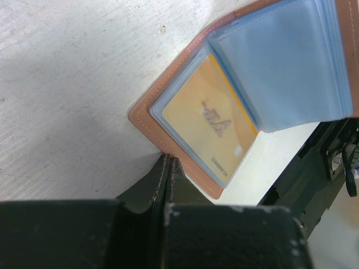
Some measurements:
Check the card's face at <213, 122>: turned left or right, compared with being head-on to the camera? Right.
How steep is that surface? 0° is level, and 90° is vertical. 2 degrees.
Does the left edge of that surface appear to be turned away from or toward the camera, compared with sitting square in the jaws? Toward the camera.
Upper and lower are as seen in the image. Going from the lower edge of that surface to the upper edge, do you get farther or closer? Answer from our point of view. Closer.
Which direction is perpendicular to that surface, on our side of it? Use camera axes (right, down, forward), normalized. [0.55, 0.18, -0.82]
